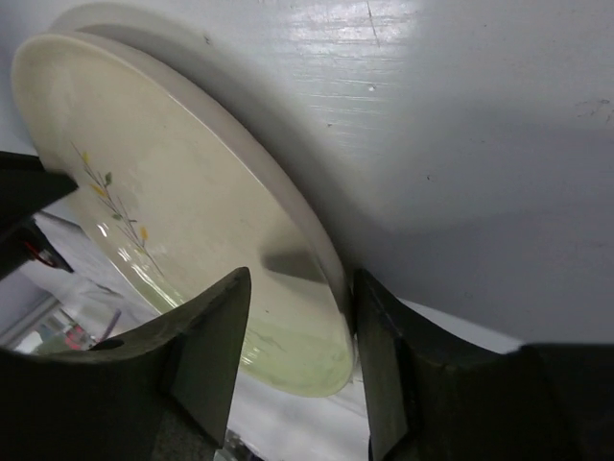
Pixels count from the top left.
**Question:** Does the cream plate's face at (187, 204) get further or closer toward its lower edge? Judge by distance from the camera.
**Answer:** further

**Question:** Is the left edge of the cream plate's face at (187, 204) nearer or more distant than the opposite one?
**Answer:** more distant

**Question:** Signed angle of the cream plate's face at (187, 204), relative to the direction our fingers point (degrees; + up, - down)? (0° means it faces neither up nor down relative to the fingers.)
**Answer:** 4

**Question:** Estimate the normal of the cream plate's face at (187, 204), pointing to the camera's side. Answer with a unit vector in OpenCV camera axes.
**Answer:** (-0.54, 0.62, -0.57)

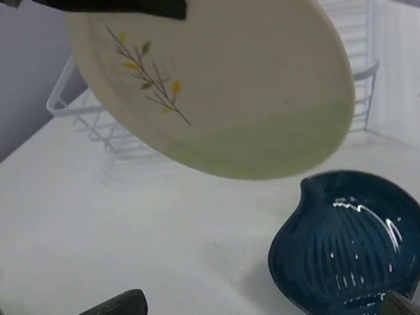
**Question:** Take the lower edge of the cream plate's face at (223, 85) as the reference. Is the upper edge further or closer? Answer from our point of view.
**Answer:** closer

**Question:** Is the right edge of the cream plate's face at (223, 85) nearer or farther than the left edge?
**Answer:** nearer

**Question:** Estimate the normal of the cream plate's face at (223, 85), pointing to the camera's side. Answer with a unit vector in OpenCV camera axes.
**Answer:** (-0.28, 0.72, -0.64)

